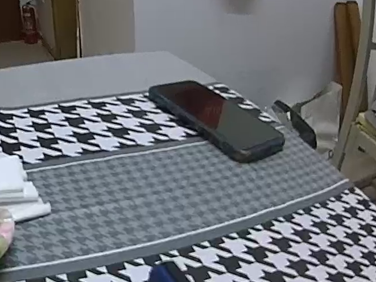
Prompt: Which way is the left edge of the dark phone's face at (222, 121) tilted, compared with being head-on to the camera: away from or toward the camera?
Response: toward

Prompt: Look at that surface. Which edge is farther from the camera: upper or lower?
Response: upper

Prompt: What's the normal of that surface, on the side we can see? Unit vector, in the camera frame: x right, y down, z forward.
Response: (0.14, -0.86, -0.49)

